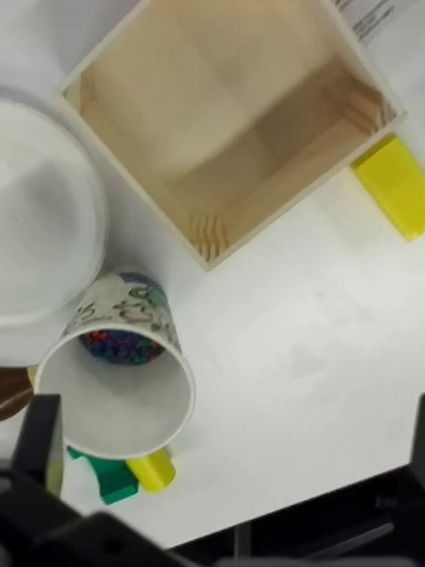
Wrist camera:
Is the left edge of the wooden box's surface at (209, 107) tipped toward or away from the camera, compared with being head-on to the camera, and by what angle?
4° toward
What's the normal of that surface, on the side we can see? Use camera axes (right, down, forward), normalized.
(0.07, 0.38, -0.92)
